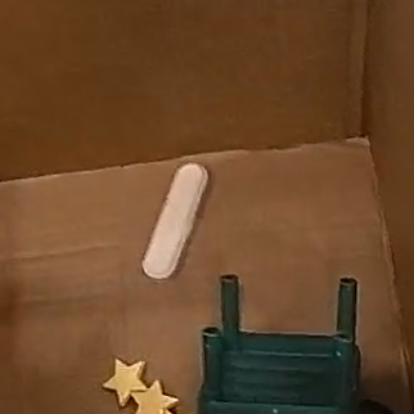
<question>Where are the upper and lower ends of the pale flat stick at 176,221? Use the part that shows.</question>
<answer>198,162 and 154,280</answer>
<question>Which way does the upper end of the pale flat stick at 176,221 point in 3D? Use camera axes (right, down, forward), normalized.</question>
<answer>(0.33, -0.89, 0.31)</answer>
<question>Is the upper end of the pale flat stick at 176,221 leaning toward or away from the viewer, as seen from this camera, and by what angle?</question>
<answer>Away from the viewer by 17°.</answer>
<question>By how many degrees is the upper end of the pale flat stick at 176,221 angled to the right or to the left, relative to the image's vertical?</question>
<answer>To the right by 21°.</answer>
